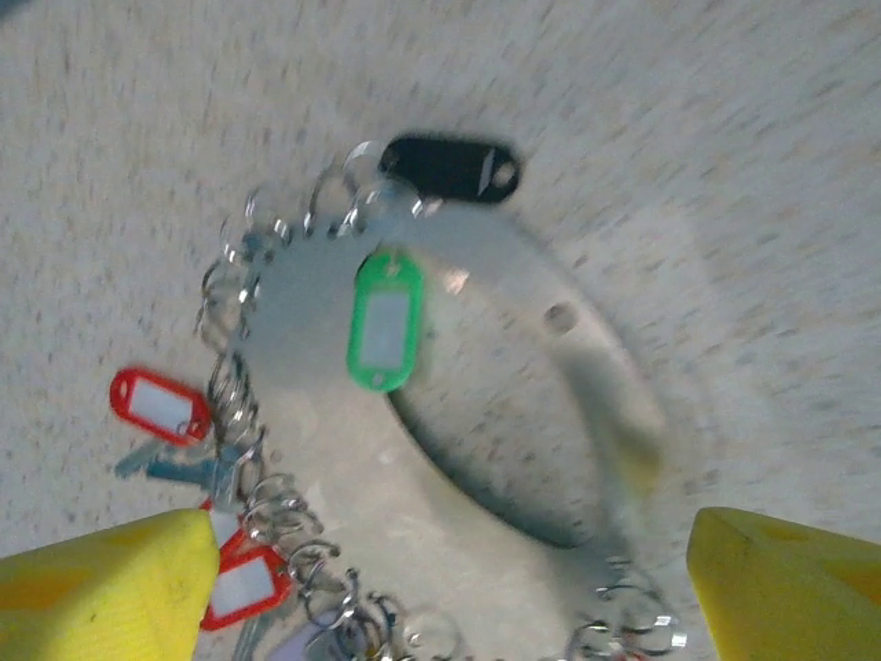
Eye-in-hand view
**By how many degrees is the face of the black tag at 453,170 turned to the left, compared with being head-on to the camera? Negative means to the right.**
12

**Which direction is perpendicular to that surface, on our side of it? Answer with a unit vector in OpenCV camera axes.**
[-0.22, -0.03, -0.97]

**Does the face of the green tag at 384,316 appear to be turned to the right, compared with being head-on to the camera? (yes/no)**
No.

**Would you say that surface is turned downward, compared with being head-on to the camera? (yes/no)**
No.

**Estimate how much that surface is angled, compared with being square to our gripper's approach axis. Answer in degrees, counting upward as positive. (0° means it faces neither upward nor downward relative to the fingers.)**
38

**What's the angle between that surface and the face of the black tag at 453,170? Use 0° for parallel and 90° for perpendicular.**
11°.

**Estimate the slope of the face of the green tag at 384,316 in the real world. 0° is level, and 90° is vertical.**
12°.

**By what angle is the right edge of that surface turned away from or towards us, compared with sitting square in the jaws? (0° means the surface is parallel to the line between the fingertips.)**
8° towards.

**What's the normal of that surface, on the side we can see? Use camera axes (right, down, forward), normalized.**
[-0.15, -0.21, -0.96]

